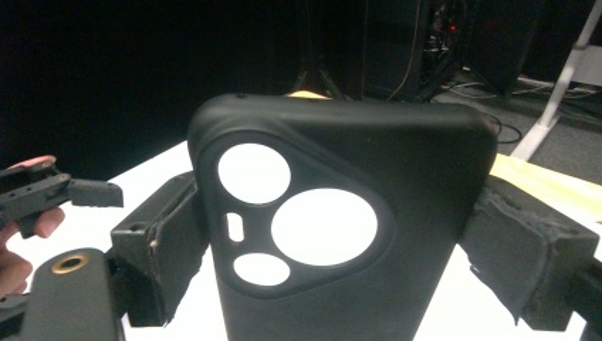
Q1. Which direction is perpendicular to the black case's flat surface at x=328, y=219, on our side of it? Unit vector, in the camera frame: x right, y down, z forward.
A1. [0.01, 0.43, -0.90]

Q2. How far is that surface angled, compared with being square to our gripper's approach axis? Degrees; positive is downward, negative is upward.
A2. 8

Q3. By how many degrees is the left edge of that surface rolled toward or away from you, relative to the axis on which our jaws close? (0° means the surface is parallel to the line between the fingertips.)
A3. 0 deg

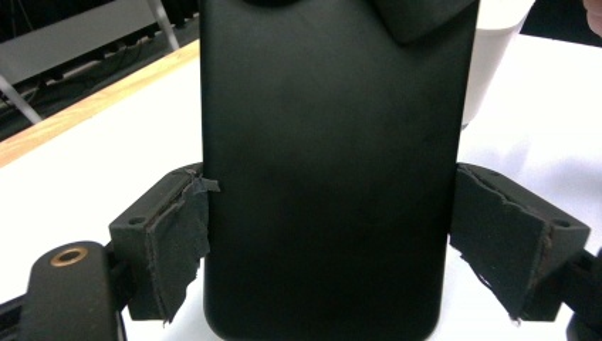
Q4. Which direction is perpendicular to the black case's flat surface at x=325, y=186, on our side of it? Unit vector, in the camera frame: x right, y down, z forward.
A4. [-0.05, 0.17, -0.98]

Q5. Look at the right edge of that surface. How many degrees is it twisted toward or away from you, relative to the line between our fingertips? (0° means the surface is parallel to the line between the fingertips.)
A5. 3 deg toward

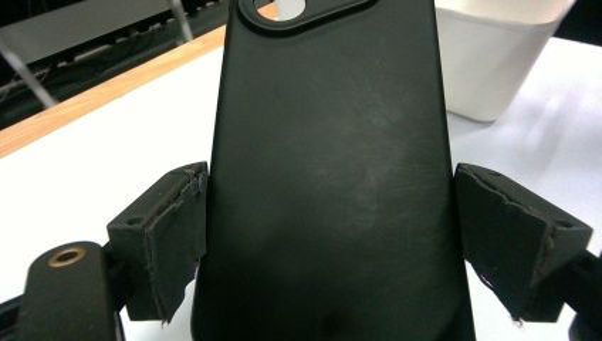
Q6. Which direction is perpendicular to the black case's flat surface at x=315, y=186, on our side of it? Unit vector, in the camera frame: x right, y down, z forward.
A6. [0.02, -0.24, -0.97]

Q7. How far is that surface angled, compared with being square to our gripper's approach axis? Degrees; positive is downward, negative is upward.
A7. -33

